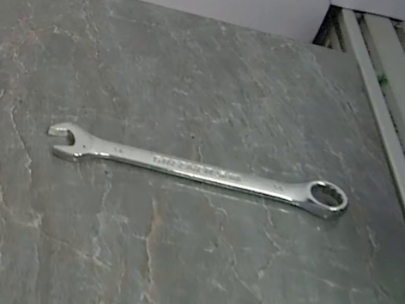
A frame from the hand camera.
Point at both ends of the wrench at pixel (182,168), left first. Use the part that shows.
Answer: (47,135) and (347,207)
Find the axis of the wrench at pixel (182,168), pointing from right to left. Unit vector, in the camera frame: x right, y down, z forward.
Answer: [-0.95, -0.18, -0.27]
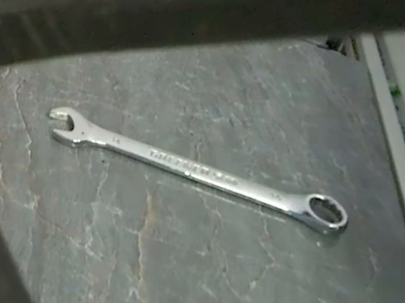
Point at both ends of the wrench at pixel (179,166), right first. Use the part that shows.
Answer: (347,225) and (47,119)
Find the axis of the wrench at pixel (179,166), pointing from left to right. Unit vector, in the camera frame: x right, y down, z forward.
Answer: [0.94, 0.23, 0.24]
